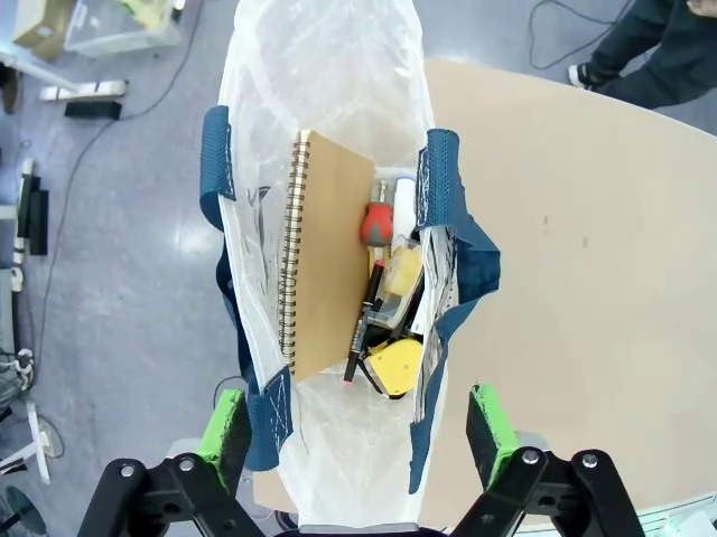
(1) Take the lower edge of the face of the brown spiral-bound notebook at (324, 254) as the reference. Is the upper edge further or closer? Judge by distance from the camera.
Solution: closer
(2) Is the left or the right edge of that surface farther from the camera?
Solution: right
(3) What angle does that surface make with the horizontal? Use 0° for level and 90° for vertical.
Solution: 71 degrees
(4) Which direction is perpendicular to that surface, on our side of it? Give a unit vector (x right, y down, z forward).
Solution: x=0.91, y=0.13, z=-0.40
